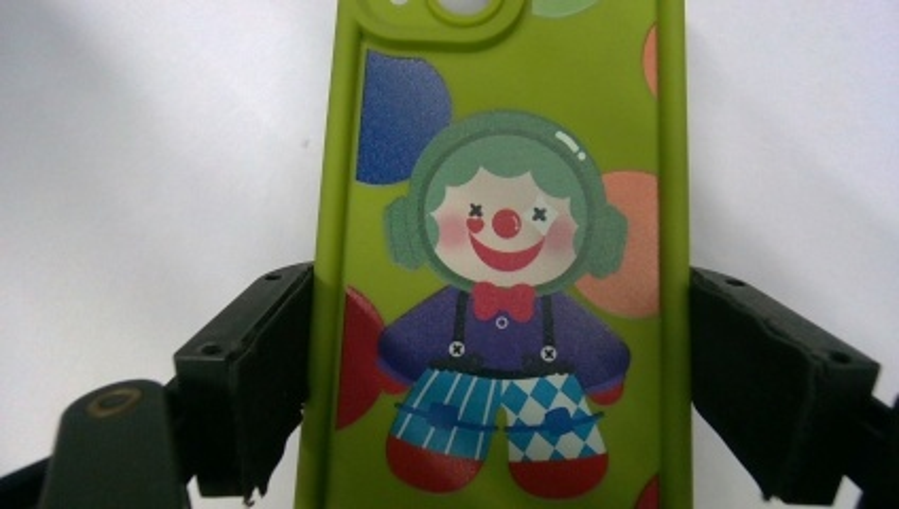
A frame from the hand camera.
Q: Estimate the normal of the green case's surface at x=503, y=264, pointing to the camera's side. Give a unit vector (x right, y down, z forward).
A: x=-0.01, y=-0.15, z=-0.99
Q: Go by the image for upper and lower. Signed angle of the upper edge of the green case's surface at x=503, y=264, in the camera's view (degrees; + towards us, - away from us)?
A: -8
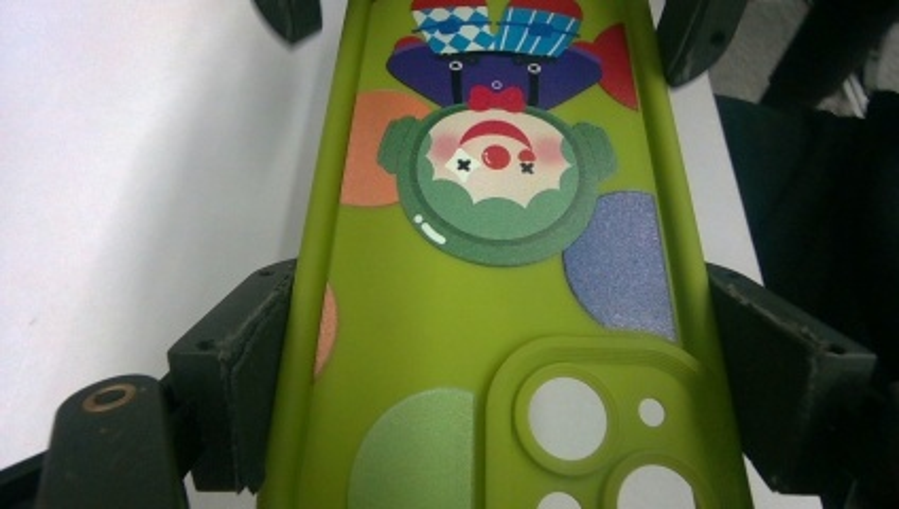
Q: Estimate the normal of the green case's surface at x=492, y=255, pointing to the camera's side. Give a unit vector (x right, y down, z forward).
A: x=-0.02, y=-0.40, z=-0.91
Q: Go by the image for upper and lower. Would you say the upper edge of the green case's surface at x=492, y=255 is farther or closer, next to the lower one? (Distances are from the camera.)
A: farther
